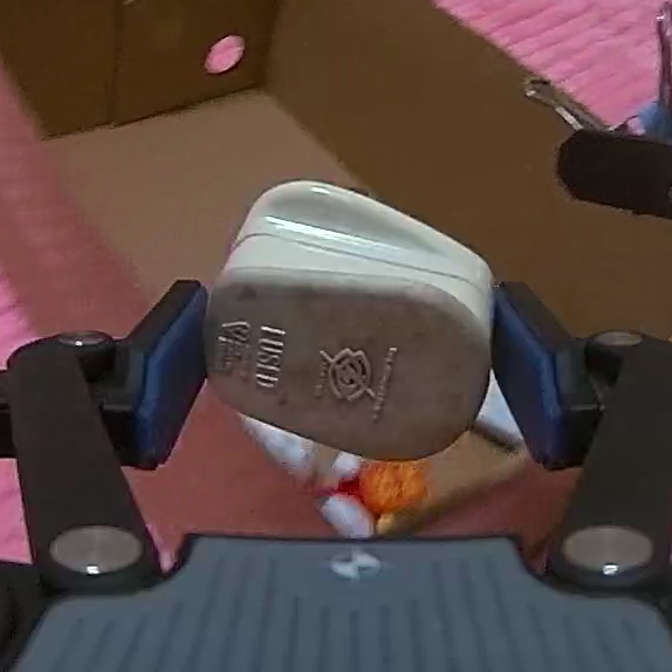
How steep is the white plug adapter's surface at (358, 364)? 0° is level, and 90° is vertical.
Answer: 74°.
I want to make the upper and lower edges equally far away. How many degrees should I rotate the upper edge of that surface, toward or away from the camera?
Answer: Turn it 33° away from the camera.
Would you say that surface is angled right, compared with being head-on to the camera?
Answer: No.
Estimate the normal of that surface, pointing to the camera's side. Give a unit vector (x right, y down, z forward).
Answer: (-0.18, 0.51, -0.84)
